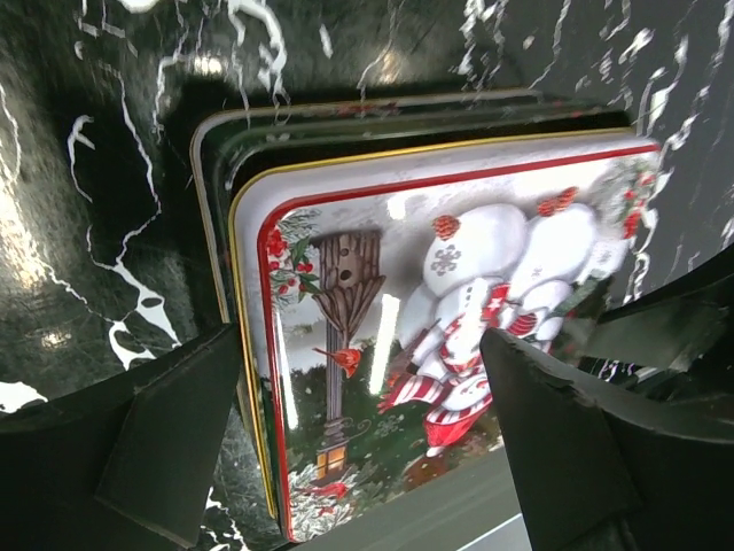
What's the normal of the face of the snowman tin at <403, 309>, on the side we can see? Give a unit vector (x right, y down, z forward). x=0.44, y=0.50, z=-0.75
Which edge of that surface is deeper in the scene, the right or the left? The right edge
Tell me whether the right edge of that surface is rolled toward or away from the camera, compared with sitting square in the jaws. Away from the camera
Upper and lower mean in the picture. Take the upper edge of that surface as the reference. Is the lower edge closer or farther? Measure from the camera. Farther
